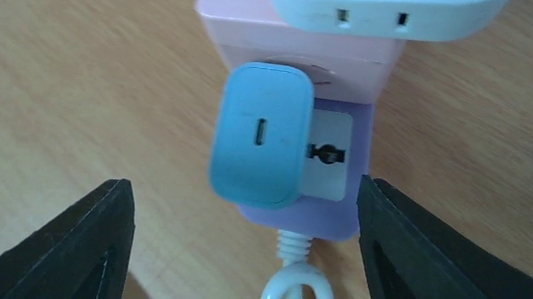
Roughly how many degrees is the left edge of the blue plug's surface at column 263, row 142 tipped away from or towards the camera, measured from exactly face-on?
9 degrees away
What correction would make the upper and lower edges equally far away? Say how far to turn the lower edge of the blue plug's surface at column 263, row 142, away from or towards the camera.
Turn it 8 degrees away from the camera
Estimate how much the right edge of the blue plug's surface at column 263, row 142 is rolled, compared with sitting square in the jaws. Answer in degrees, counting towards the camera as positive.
11
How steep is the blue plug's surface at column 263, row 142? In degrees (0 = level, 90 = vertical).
1 degree
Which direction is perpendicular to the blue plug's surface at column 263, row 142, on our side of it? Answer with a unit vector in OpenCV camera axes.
[-0.14, -0.11, -0.98]
